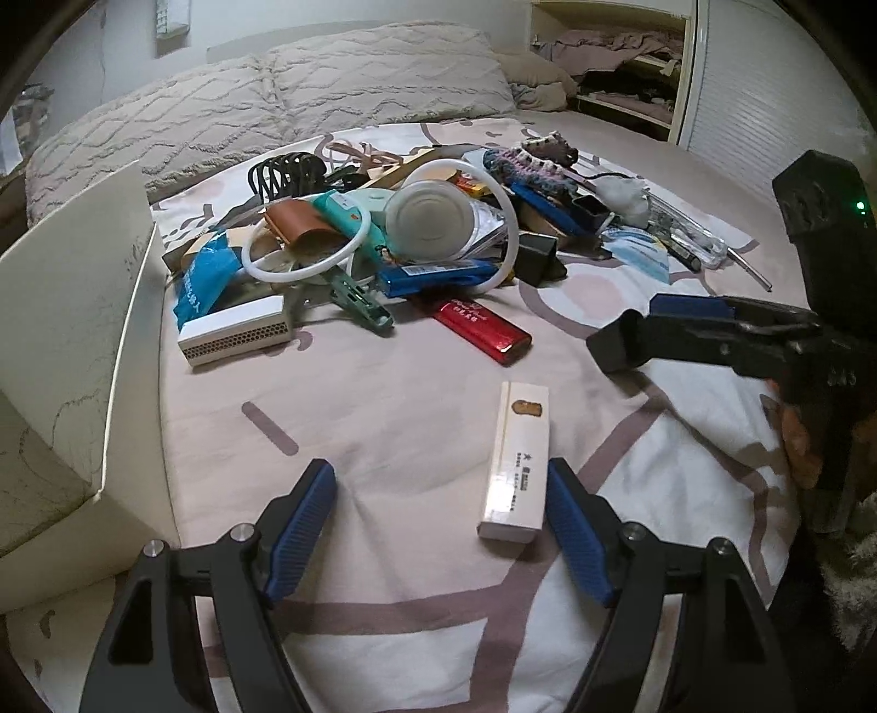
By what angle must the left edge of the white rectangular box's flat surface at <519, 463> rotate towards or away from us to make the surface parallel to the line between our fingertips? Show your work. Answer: Normal (right, down, forward): (0.01, -0.67, -0.74)
Line between the fingertips: (1.00, 0.01, 0.02)
Result: 0°
